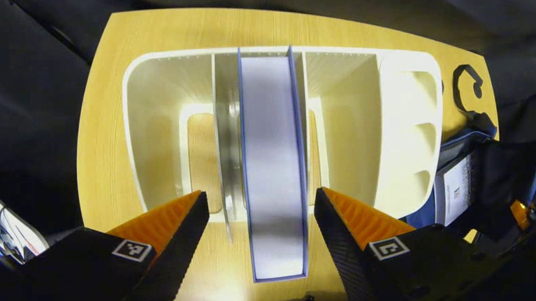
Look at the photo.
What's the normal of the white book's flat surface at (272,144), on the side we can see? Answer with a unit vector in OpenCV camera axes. (0.07, 0.02, -1.00)
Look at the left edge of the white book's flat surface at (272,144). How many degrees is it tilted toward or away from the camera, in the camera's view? Toward by 5 deg
